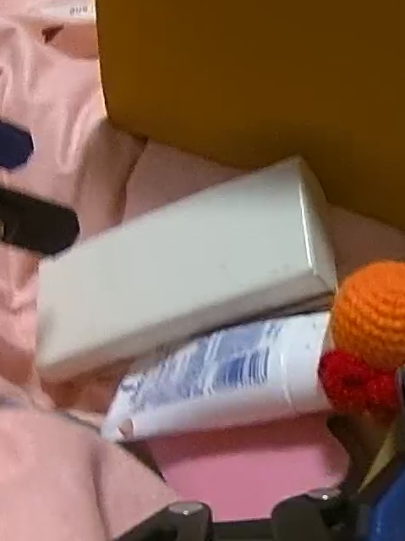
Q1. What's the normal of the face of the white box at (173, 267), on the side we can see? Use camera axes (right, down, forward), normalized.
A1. (-0.49, -0.40, -0.77)

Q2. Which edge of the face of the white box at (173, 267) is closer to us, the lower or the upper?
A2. the lower edge

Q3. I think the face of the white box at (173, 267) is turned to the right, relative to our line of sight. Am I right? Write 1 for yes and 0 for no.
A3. 0

